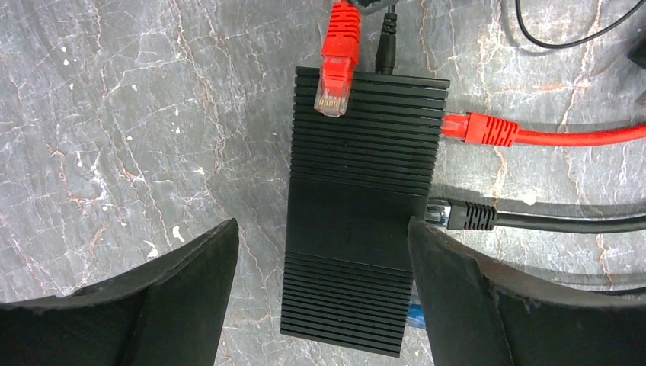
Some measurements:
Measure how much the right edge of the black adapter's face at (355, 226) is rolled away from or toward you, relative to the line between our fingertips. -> Toward by 10°
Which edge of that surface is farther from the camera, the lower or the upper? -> Lower
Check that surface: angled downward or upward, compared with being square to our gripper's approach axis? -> Up
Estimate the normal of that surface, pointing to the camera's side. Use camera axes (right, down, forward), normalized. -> (-0.19, 0.25, -0.95)
